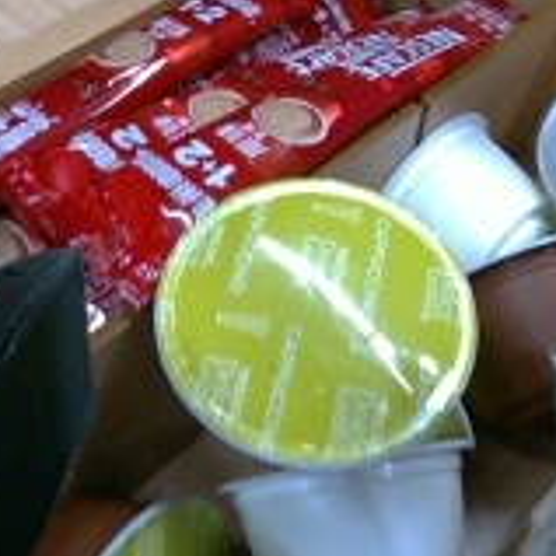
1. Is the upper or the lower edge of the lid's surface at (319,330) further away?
upper
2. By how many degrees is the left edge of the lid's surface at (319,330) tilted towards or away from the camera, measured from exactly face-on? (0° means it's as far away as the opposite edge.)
6 degrees towards
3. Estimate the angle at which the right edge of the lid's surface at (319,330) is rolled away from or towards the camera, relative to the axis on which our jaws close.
1 degree away
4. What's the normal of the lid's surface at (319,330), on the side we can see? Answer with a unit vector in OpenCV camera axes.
x=0.04, y=-0.49, z=-0.87
